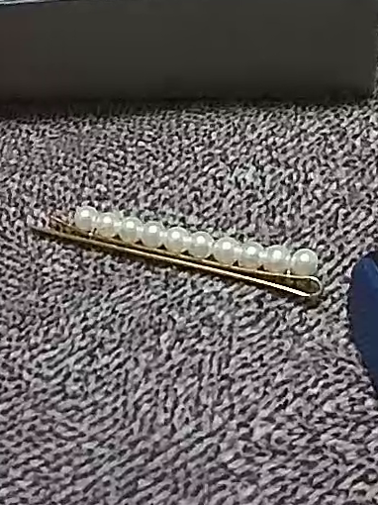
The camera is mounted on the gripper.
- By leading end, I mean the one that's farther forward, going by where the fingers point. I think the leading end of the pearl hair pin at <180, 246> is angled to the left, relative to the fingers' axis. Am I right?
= Yes.
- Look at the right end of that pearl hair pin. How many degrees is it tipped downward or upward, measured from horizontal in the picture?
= 12° downward.
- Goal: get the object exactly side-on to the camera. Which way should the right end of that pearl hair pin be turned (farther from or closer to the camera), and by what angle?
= Turn it 19° farther from the camera.
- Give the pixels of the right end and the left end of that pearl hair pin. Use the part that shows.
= <326, 276> and <36, 212>
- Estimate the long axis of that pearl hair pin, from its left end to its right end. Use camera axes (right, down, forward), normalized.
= x=0.93, y=0.21, z=-0.29
